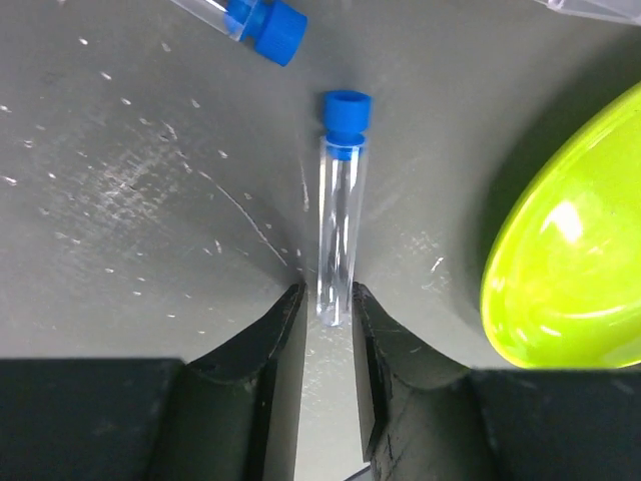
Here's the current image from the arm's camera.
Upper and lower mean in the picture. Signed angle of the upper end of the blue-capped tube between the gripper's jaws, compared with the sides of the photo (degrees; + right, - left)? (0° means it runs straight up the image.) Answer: 4
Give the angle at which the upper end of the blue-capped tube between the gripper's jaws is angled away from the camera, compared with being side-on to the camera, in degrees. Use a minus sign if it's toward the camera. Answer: -38
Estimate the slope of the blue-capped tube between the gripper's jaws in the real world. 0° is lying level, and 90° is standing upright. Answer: 3 degrees
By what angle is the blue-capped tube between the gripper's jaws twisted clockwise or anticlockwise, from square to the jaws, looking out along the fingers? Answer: clockwise by 3 degrees
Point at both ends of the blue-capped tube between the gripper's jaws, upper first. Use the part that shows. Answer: column 348, row 90 and column 331, row 326
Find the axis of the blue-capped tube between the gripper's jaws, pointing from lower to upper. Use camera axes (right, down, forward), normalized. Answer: (0.03, -0.78, -0.63)
